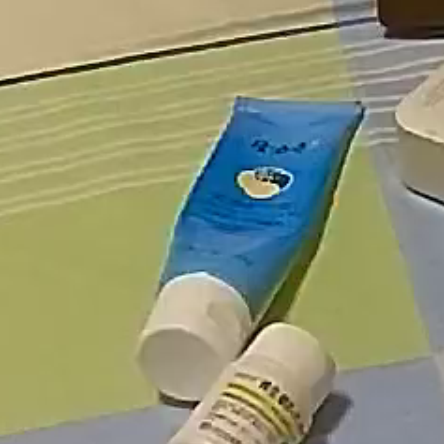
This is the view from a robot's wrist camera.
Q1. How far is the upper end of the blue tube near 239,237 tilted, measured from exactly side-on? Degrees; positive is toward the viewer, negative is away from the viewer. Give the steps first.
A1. Ends: upper 320,82; lower 163,395
Axis, lower to upper (right, down, forward): x=0.26, y=-0.49, z=0.83
Result: -57

